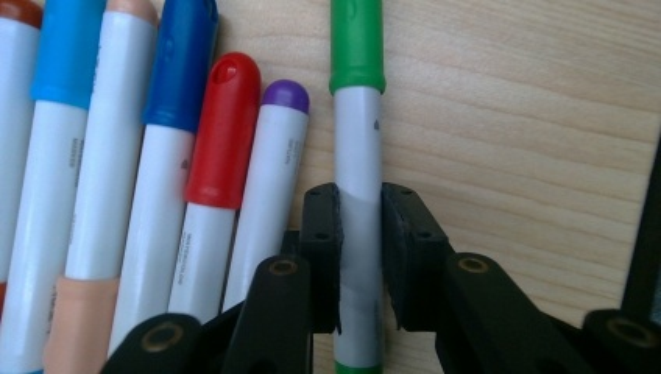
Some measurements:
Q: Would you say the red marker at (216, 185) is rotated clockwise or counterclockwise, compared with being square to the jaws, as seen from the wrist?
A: CW
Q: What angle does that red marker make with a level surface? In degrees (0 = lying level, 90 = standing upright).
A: 1 deg
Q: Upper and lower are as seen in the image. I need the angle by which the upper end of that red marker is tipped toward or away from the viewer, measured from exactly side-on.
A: 3 deg toward
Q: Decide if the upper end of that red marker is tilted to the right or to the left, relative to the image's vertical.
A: right
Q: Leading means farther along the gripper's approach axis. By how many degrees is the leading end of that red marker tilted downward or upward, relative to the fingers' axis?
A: 72 deg up
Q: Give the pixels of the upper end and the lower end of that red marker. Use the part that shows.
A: (238, 53) and (194, 321)
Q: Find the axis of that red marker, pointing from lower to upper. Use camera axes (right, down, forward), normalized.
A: [0.16, -0.99, 0.01]
